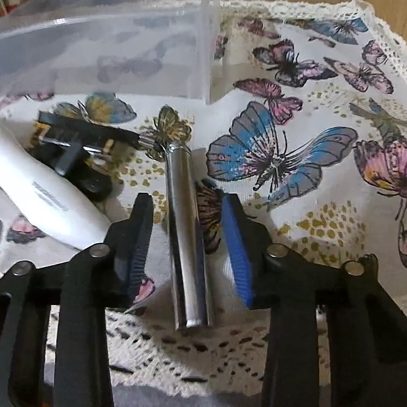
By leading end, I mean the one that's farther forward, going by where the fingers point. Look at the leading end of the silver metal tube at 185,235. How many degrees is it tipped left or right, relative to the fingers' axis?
Left by 6 deg.
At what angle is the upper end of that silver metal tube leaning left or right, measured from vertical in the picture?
Left by 6 deg.
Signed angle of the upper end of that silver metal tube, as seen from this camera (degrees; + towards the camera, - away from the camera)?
-28
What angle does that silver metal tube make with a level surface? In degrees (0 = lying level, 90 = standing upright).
2 deg.
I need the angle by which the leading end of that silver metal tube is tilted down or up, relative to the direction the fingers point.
Up by 30 deg.
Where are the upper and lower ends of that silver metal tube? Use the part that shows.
176,141 and 195,328
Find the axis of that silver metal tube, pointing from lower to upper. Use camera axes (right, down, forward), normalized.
x=-0.13, y=-0.85, z=0.51
